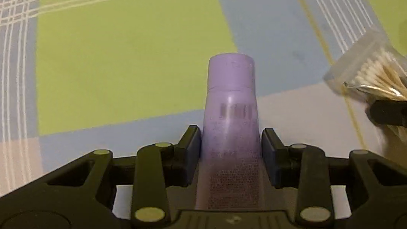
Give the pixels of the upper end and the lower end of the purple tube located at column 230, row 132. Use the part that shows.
column 232, row 53 and column 227, row 210
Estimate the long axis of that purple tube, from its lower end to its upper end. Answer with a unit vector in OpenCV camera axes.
[0.07, -0.93, 0.37]
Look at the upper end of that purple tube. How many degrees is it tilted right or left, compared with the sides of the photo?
Right by 2 degrees.
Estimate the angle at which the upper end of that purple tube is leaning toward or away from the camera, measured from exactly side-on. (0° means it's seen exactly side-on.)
Away from the camera by 20 degrees.
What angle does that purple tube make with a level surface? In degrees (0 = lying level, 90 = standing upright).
8 degrees.
